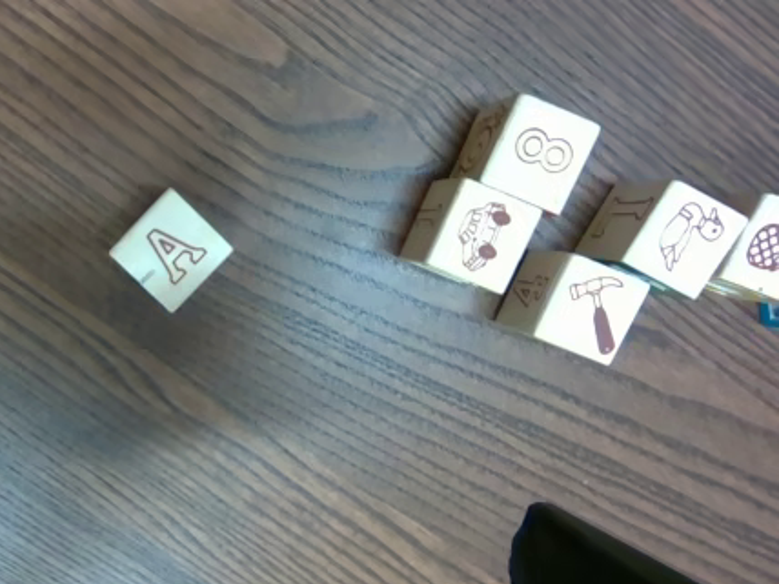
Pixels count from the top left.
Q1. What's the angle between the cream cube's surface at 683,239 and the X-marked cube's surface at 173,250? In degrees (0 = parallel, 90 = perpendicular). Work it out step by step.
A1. Normal (right, down, forward): [0.29, 0.10, -0.95]
Other normal: [0.32, 0.12, -0.94]
Result: 2 degrees

